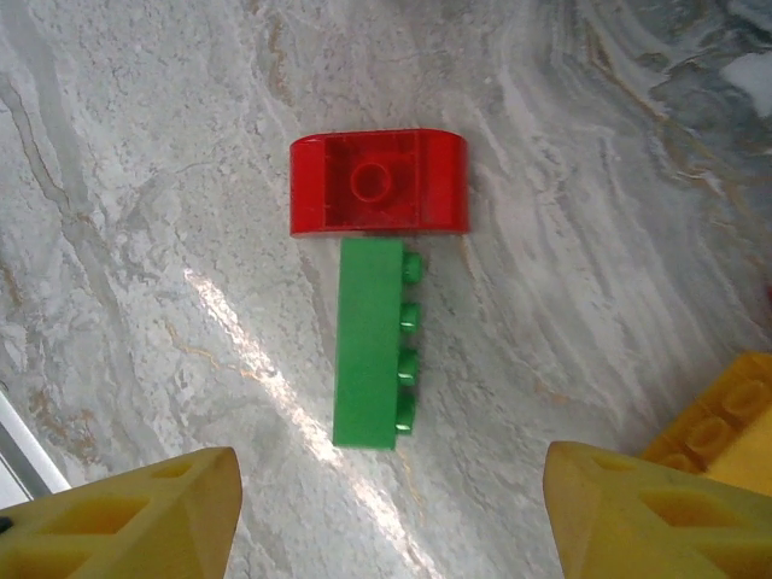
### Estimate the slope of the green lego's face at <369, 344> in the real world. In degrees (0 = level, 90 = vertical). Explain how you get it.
Normal (right, down, forward): x=-0.12, y=-0.01, z=-0.99
Up: x=-0.13, y=-0.01, z=-0.99
Result: 1 deg.

